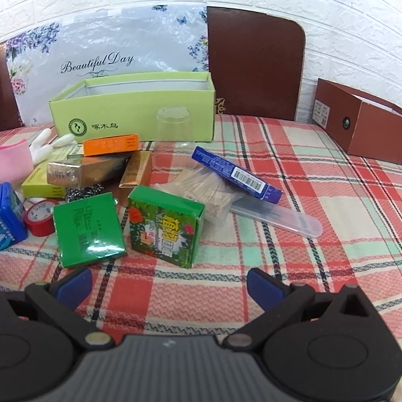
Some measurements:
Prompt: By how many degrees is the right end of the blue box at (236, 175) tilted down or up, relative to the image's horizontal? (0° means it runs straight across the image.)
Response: down by 31 degrees

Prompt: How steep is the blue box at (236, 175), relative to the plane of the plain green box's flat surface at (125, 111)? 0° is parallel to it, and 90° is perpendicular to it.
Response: 45 degrees

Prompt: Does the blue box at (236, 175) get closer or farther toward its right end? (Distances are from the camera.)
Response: closer

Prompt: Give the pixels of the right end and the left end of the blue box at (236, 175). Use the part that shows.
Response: (278, 201) and (194, 151)

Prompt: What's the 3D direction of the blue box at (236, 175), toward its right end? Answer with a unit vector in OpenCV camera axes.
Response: (0.70, 0.50, -0.51)

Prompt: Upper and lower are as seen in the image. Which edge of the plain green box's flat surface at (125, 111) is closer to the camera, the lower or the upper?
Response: the upper edge

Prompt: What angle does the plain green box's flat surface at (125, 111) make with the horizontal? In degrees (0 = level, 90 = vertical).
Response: 89 degrees

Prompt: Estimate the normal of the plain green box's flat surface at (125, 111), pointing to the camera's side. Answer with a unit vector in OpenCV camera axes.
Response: (0.00, 0.66, -0.75)

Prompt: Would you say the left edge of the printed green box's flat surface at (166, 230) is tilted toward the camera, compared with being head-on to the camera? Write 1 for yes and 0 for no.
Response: 0

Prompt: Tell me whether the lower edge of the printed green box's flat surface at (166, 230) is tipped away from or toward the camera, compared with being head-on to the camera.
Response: away from the camera

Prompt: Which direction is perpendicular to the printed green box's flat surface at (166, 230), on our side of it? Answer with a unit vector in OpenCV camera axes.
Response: (-0.30, 0.46, -0.83)

